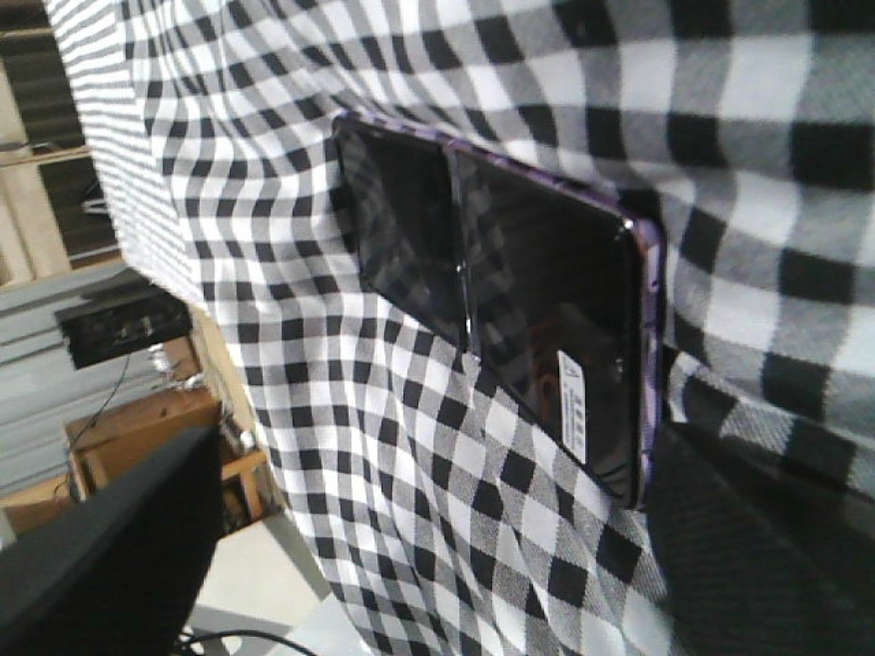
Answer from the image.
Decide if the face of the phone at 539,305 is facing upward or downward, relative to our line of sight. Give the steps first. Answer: Normal (right, down, forward): (-0.88, 0.29, -0.37)
Result: down
